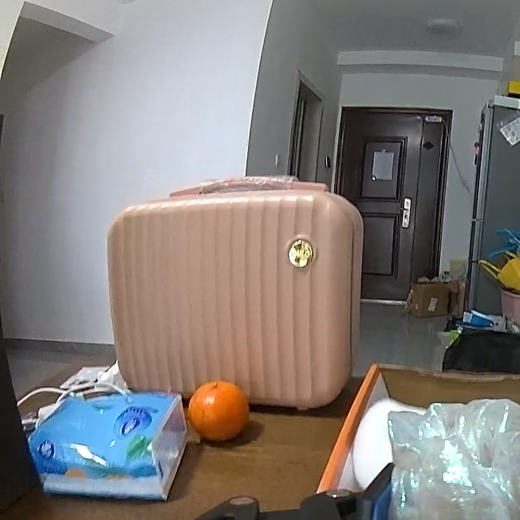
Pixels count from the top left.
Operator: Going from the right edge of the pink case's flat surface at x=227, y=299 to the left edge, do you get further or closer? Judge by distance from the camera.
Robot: Further.
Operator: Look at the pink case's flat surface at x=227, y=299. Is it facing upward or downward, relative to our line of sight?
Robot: Down.
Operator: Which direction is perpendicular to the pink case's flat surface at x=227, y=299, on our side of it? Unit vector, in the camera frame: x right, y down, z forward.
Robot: [-0.33, 0.10, -0.94]
